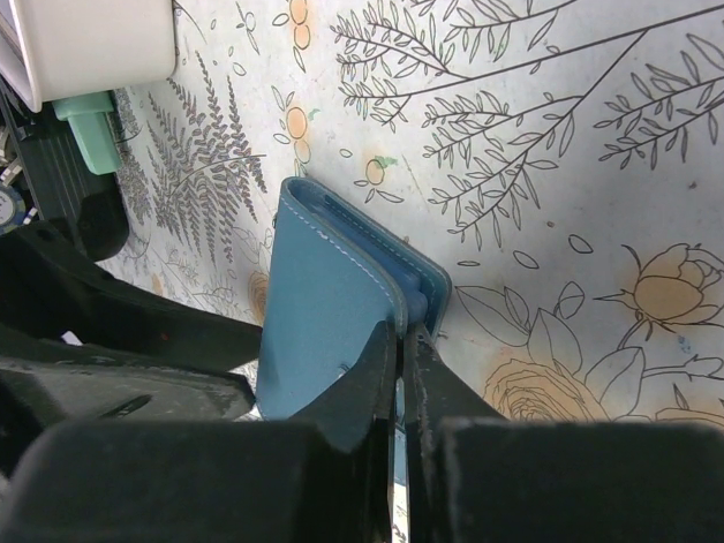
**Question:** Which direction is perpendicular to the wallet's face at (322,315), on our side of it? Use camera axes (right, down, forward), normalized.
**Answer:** [-0.79, 0.21, -0.58]

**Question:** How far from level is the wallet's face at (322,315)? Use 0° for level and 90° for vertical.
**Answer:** 5°

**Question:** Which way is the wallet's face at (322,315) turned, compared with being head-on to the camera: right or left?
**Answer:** Left

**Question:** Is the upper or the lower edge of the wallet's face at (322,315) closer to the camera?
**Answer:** Upper

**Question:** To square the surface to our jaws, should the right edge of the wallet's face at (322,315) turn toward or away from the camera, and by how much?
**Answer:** Turn it away from the camera by 47°

